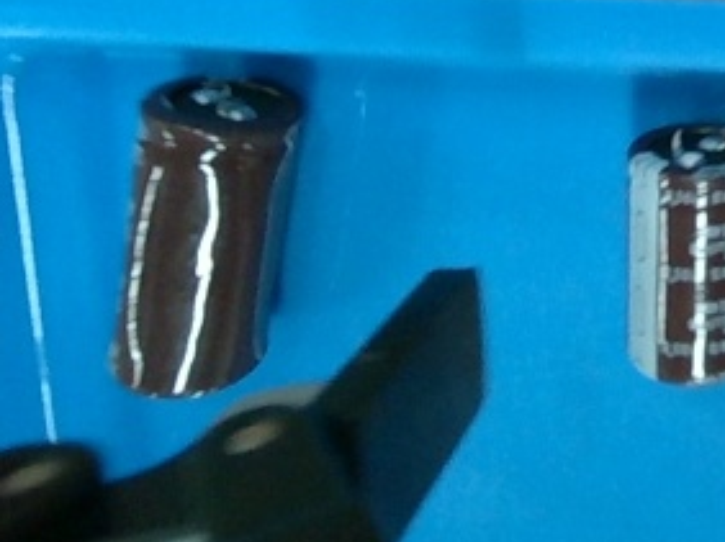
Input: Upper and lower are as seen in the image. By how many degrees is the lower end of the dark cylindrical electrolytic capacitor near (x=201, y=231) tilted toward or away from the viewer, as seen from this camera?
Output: 23° away from the viewer
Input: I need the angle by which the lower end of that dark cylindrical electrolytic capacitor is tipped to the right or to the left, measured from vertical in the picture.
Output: 9° to the left
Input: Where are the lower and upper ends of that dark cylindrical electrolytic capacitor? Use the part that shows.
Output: (x=176, y=396) and (x=223, y=79)
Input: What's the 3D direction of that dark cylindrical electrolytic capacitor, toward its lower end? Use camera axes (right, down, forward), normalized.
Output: x=-0.09, y=0.91, z=0.41
